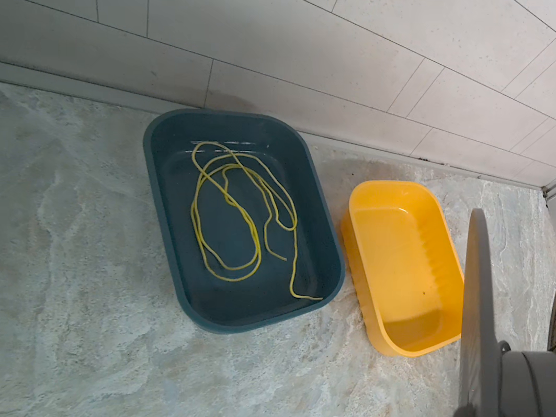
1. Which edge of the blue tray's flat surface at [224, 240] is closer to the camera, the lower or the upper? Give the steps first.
Normal (right, down, forward): x=0.23, y=-0.42, z=-0.88
Result: the lower edge
